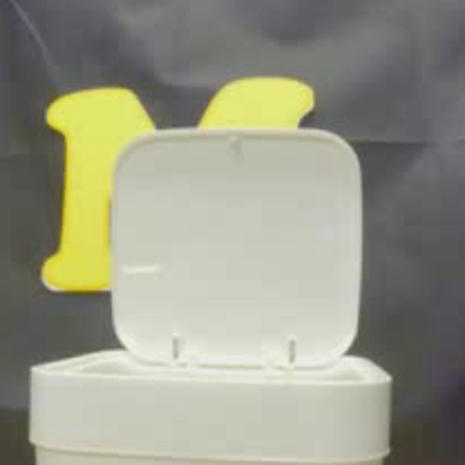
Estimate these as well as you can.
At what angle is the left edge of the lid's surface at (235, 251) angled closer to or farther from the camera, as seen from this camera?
Farther by 5 deg.
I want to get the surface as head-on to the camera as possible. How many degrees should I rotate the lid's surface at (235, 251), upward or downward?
0 deg.
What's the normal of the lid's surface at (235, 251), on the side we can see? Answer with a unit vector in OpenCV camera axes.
[-0.09, -0.03, -1.00]
